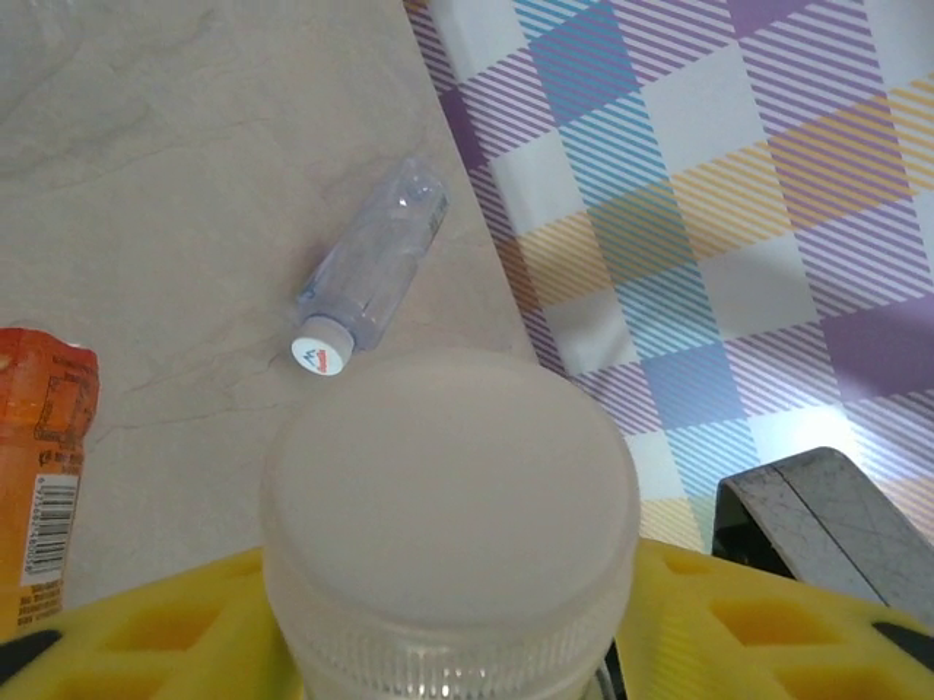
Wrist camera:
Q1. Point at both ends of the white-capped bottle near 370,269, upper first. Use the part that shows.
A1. 430,165 and 311,371

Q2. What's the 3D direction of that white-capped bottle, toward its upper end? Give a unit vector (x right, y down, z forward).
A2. x=0.28, y=-0.74, z=0.61

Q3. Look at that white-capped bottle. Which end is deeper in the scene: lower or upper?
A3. the upper end

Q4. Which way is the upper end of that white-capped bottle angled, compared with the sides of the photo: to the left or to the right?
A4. to the right

